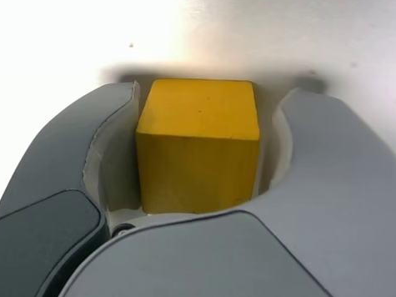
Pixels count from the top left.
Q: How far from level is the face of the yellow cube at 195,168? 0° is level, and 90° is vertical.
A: 6 degrees.
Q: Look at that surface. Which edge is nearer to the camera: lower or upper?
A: Upper.
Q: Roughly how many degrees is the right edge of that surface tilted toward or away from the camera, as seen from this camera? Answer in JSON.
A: {"direction": "toward", "degrees": 3}
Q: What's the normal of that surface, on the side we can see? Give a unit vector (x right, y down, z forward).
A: [-0.03, 0.55, -0.84]
